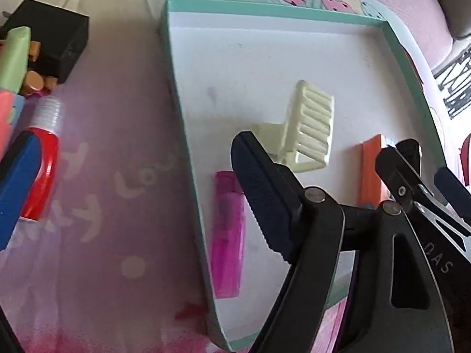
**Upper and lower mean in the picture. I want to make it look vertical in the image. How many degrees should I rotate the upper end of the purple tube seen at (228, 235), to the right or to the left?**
turn it 2 deg left

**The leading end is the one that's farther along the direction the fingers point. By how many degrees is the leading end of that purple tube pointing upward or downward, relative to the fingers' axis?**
41 deg up

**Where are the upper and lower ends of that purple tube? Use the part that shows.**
(229, 170) and (224, 298)

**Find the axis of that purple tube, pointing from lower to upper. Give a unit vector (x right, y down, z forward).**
x=-0.04, y=-0.98, z=0.18

